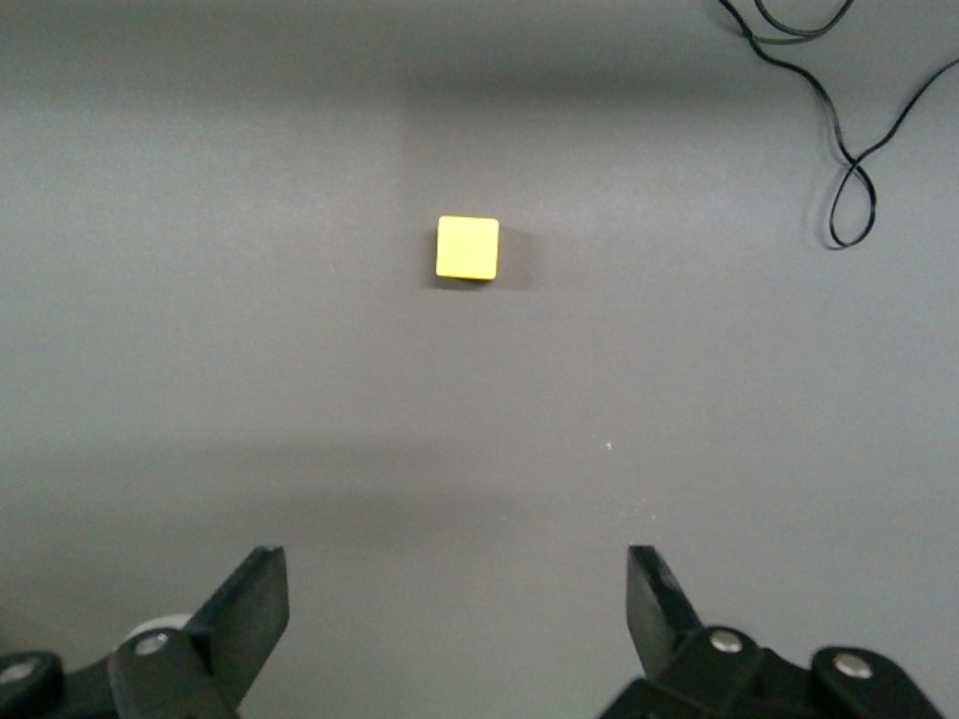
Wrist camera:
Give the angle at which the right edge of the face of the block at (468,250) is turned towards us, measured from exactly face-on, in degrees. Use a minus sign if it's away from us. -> 2
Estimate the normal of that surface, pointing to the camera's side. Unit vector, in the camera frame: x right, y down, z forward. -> (-0.01, 0.11, -0.99)
